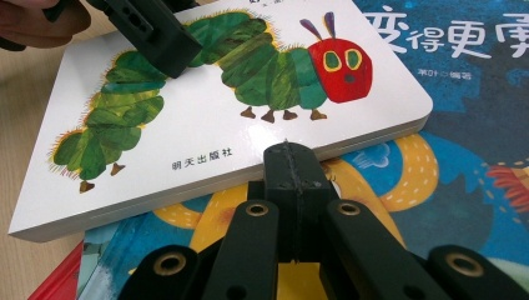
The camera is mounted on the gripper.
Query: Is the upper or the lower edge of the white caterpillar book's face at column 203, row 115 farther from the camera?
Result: upper
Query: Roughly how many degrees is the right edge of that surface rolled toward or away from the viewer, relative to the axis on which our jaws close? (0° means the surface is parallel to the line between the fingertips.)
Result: 9° toward
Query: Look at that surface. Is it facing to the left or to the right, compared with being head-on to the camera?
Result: left
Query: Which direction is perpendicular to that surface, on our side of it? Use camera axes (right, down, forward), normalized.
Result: x=-0.15, y=-0.52, z=-0.84
